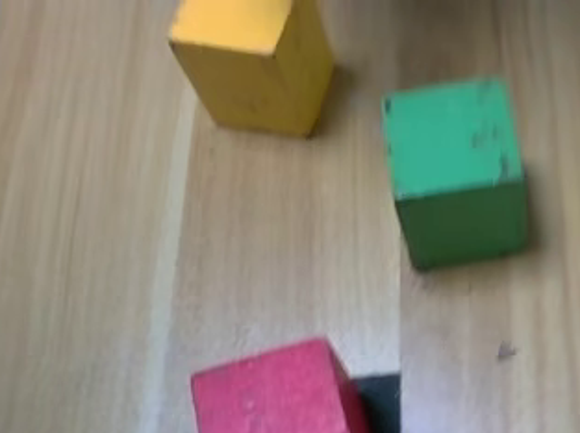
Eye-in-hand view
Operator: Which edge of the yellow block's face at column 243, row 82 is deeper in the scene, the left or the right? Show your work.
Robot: Normal (right, down, forward): (-0.32, 0.78, -0.54)
Result: left
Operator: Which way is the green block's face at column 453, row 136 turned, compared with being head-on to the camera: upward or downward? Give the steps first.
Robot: Normal (right, down, forward): (-0.25, -0.60, -0.76)
Result: up
